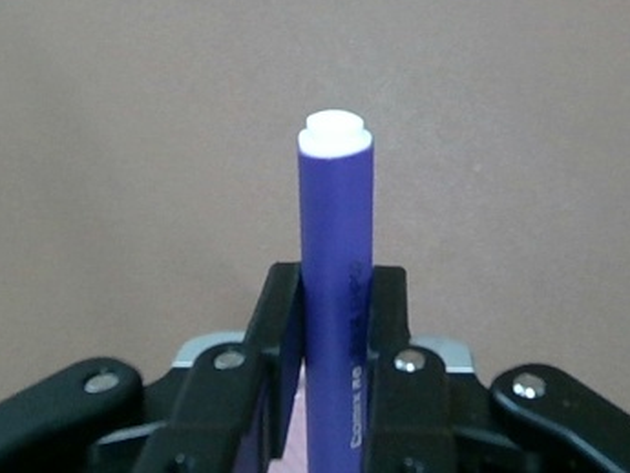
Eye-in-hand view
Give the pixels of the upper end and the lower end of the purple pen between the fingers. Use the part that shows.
(336, 110) and (335, 472)
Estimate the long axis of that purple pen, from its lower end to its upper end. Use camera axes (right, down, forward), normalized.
x=-0.02, y=-0.86, z=-0.51
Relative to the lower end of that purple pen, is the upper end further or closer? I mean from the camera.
Closer.
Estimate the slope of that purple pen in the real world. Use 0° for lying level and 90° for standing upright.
40°.
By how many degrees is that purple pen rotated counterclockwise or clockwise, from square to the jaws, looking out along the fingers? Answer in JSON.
{"direction": "CW", "degrees": 2}
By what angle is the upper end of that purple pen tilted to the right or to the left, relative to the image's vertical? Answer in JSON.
{"direction": "none", "degrees": 0}
